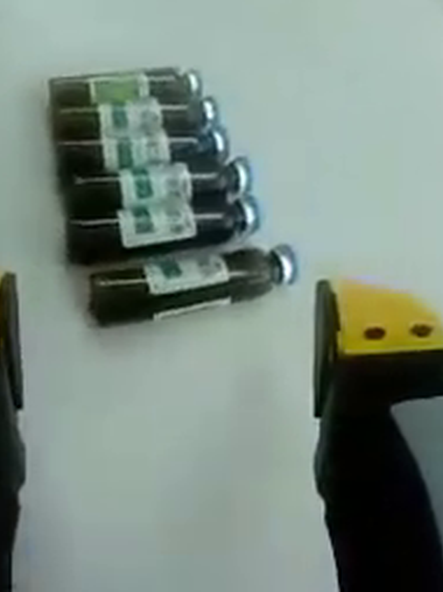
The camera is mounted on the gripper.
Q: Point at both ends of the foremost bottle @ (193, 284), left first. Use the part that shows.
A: (88, 301) and (296, 260)
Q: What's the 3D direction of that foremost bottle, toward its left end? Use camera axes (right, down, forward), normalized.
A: (-0.94, 0.22, -0.25)
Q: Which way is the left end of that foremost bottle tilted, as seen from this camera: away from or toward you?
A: Toward.
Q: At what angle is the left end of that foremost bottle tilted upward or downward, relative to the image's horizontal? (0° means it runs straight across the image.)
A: 11 degrees down.
